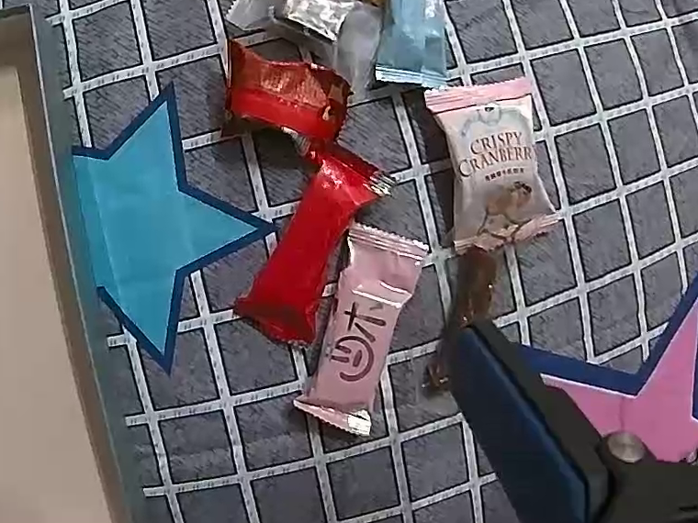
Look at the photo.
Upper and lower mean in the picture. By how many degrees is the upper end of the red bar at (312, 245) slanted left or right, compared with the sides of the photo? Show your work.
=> Ends: upper (357, 152); lower (264, 337)
Result: 27 degrees right
